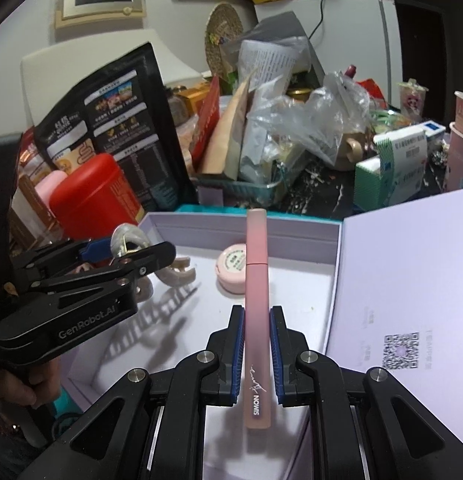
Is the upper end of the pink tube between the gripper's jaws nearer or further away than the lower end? further away
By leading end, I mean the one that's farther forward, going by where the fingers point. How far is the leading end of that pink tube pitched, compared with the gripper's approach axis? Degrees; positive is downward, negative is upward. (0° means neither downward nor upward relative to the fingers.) -43
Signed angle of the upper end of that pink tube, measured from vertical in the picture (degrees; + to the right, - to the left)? 0
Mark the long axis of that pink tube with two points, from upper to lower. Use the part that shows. (257, 208) and (257, 429)
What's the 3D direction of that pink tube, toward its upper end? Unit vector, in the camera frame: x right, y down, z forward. [0.06, -0.82, 0.57]
